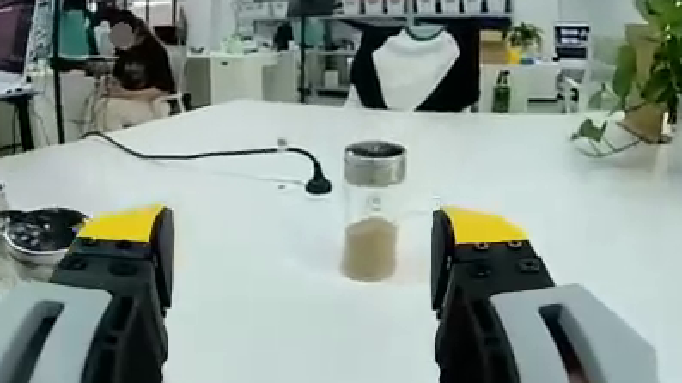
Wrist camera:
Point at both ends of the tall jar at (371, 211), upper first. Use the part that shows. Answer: (375, 141) and (365, 281)
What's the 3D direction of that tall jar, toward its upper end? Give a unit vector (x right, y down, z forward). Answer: [0.02, -0.90, -0.43]
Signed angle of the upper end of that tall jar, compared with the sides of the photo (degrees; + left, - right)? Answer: -4
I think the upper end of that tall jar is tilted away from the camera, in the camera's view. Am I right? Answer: no
